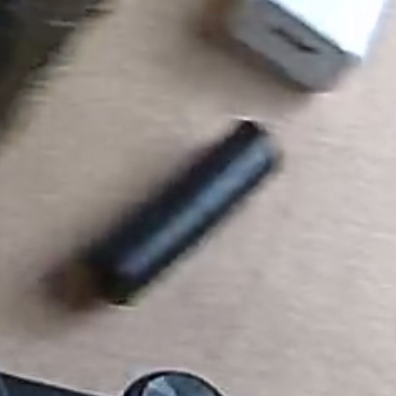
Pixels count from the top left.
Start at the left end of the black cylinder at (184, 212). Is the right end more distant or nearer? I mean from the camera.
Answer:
More distant.
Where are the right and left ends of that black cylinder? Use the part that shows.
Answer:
(267, 135) and (97, 286)
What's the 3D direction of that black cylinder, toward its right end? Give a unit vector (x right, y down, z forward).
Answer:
x=0.68, y=-0.57, z=0.46
